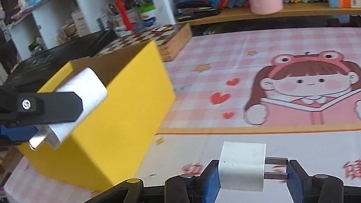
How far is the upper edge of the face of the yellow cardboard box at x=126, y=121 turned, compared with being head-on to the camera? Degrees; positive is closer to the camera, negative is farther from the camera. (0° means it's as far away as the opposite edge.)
-2
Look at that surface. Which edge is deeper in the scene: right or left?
Right.
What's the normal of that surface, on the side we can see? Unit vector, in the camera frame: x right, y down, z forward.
(0.88, -0.05, -0.47)
